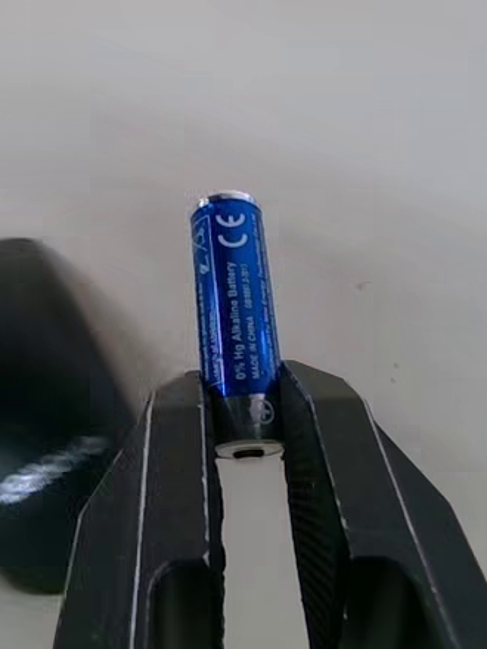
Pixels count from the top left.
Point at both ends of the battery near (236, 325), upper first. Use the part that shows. (226, 191) and (246, 457)
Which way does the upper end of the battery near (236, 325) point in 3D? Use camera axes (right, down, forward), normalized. [-0.08, -0.89, 0.46]
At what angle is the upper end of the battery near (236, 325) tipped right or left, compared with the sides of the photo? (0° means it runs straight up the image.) 4° left
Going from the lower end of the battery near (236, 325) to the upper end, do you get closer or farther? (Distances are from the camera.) farther
